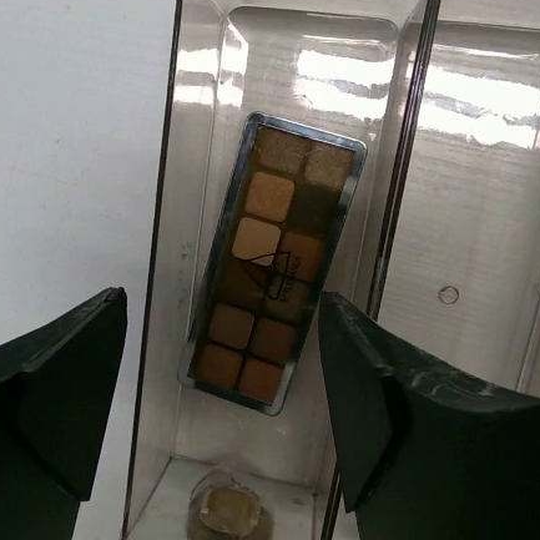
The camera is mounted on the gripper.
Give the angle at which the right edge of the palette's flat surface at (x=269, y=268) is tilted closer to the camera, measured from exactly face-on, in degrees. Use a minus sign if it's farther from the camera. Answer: 7
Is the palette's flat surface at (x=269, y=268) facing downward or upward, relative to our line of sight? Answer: Downward.
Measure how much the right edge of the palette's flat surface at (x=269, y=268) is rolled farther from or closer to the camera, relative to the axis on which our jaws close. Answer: Closer to the camera by 10°.
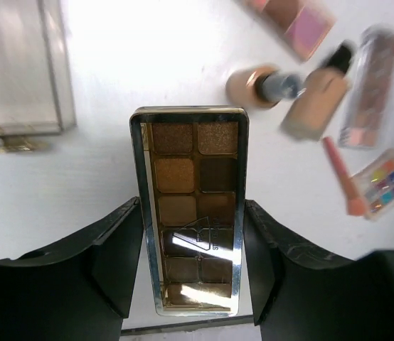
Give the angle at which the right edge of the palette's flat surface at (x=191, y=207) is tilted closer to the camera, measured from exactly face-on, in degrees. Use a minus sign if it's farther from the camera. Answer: 3
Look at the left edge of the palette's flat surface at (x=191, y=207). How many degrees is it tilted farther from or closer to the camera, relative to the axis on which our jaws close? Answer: 0°.
